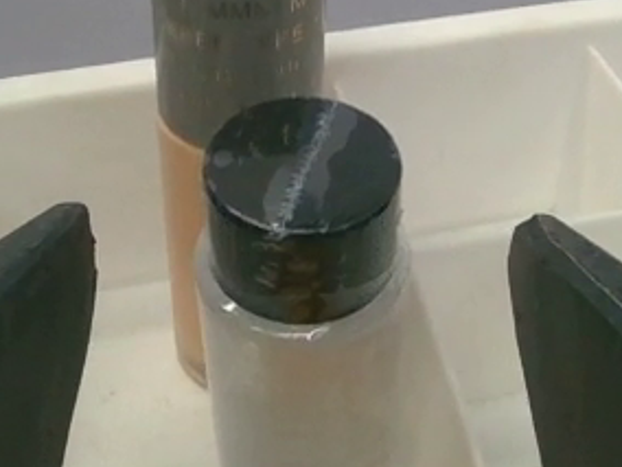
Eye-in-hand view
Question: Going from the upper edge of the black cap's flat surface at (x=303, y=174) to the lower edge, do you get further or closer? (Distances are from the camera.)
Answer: closer

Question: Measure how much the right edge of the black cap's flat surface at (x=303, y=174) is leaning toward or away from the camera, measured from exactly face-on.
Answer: toward by 5°

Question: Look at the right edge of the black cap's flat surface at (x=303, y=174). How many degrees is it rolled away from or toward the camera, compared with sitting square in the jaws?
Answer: toward by 3°

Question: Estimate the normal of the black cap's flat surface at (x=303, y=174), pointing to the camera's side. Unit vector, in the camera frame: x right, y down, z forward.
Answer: x=-0.06, y=-0.65, z=-0.76

